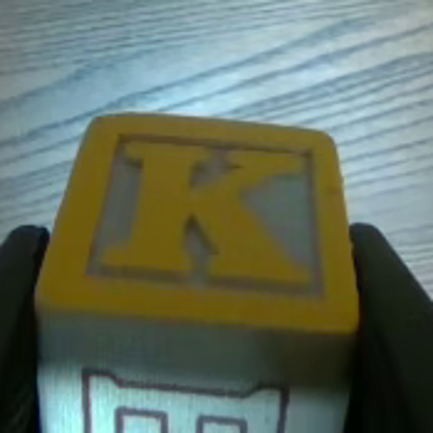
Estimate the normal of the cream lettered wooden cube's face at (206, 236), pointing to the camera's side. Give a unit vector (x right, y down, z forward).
(0.05, -0.66, -0.75)
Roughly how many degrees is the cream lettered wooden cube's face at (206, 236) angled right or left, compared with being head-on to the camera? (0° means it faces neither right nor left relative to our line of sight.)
3 degrees right
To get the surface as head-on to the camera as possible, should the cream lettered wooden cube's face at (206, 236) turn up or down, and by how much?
Turn it 40 degrees down
